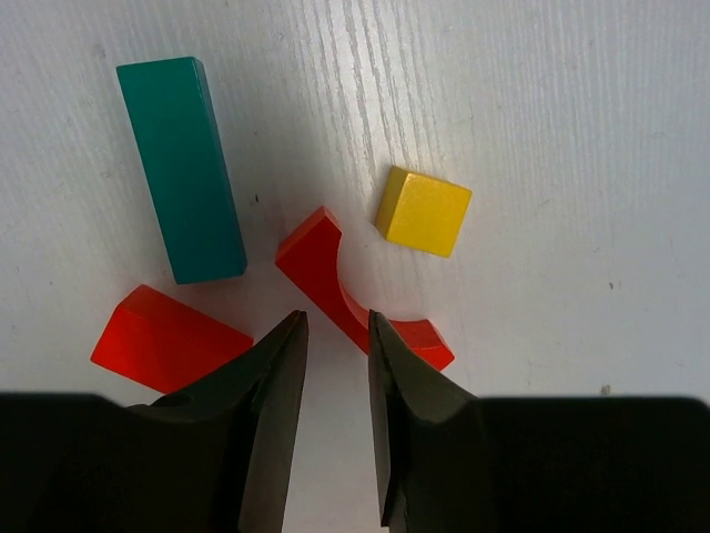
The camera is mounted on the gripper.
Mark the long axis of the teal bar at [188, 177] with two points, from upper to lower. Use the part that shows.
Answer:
[159, 60] and [214, 281]
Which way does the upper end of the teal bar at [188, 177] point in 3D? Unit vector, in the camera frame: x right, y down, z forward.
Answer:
(-0.14, -0.94, -0.30)
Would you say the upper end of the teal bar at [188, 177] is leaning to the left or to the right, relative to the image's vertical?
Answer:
left
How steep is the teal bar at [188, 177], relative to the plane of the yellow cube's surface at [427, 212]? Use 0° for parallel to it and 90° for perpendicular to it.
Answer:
0 degrees
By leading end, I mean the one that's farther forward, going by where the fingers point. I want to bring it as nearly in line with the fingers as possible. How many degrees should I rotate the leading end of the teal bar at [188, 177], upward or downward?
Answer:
turn it 58 degrees down
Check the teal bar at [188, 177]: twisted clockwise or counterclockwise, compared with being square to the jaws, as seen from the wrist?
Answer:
CCW
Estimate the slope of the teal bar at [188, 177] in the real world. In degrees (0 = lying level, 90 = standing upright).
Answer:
0 degrees
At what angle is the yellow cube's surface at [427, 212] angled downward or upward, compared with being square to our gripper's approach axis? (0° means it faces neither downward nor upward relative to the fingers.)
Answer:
34 degrees up
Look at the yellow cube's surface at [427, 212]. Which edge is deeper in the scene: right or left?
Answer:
right
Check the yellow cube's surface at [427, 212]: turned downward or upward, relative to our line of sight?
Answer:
down
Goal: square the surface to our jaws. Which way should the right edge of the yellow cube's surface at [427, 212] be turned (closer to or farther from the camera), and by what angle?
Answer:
turn it 5 degrees closer to the camera
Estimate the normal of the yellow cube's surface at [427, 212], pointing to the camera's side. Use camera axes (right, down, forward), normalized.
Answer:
(0.09, 0.28, -0.96)
